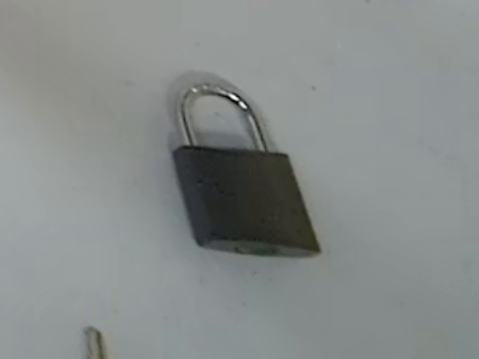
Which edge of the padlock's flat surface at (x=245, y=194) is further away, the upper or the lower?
upper
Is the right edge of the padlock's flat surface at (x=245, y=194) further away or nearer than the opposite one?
further away
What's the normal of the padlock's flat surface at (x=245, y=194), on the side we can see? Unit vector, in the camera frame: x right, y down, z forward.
x=0.38, y=-0.35, z=-0.86
